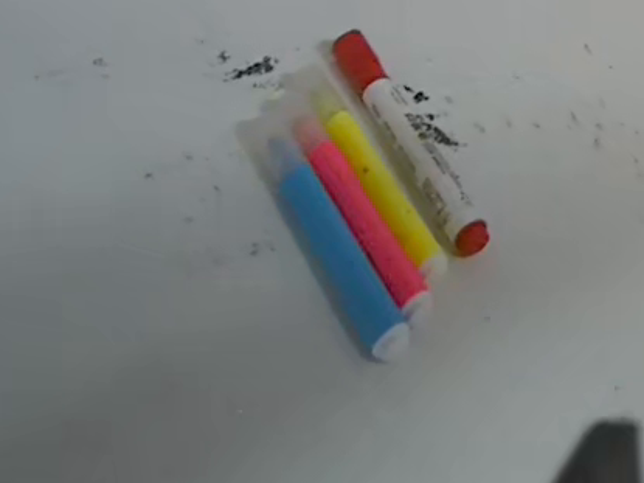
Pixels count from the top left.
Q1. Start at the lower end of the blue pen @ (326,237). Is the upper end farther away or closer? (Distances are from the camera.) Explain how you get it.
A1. Ends: upper (257,119); lower (395,356)
Axis, lower to upper (right, down, forward): [-0.41, -0.66, 0.63]
Result: Farther away

